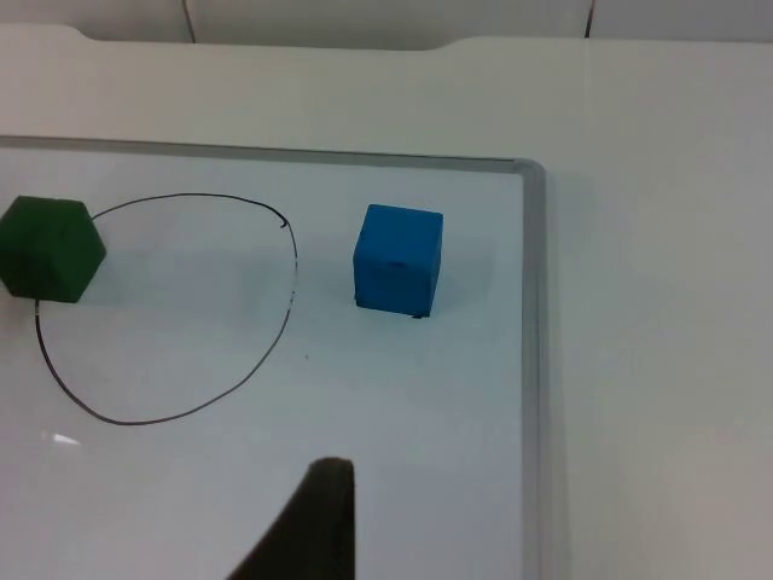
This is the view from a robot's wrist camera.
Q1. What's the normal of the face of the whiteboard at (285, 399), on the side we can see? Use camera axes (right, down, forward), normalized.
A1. x=-0.03, y=-0.68, z=-0.73

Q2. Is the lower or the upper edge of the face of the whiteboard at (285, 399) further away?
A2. the upper edge

